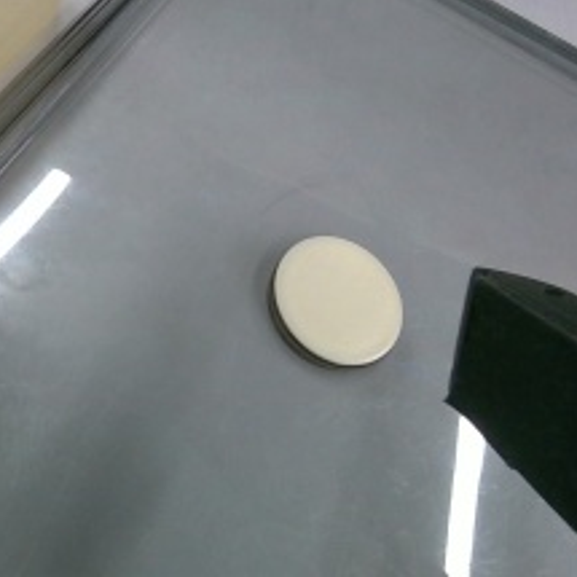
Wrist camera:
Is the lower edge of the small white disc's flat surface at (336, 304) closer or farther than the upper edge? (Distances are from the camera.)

closer

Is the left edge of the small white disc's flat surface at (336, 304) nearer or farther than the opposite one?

nearer

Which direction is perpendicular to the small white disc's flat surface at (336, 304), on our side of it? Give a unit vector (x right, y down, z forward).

(0.42, -0.37, -0.83)

